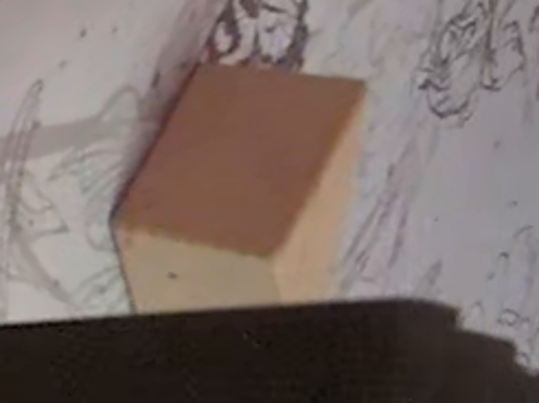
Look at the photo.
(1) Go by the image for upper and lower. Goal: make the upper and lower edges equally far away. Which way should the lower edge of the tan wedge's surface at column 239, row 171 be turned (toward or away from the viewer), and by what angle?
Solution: Turn it away from the viewer by 41 deg.
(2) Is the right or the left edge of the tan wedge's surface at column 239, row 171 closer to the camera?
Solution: Right.
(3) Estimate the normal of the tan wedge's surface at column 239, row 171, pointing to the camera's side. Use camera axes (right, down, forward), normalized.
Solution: x=-0.13, y=-0.63, z=-0.76
